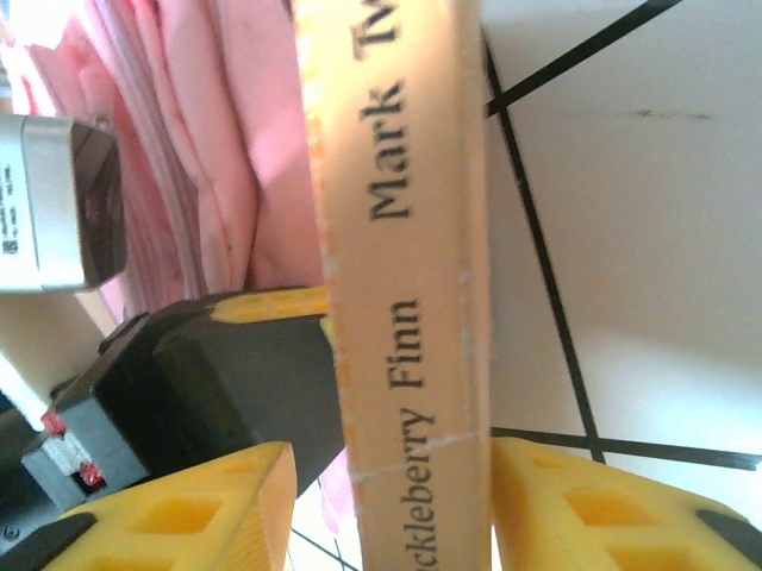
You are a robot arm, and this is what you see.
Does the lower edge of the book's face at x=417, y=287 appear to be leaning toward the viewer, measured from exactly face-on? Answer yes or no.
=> no
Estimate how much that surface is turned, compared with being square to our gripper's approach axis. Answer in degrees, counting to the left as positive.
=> 9
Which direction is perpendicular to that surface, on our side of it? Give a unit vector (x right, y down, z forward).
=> x=-0.15, y=0.31, z=-0.94
